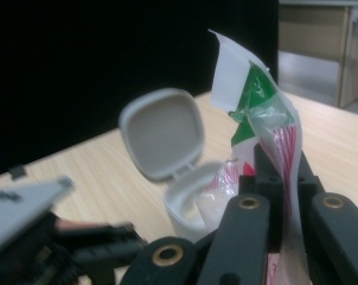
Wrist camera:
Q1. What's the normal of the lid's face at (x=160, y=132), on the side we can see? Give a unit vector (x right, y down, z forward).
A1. x=0.50, y=0.33, z=-0.80

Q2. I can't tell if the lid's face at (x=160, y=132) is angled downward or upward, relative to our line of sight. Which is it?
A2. Downward.

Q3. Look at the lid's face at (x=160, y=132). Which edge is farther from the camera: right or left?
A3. The right edge.

